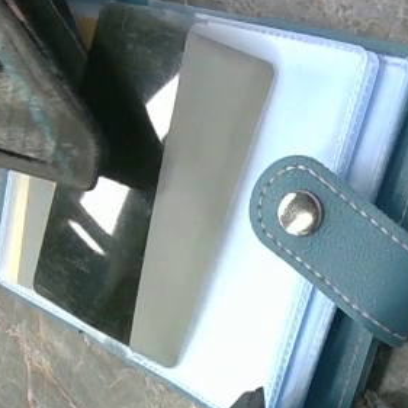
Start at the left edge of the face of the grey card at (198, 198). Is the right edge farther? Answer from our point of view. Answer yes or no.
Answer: no
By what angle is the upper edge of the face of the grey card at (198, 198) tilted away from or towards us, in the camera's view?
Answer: away by 5°
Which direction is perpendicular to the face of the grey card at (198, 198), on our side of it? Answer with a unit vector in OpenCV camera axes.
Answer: [-0.68, -0.06, -0.73]
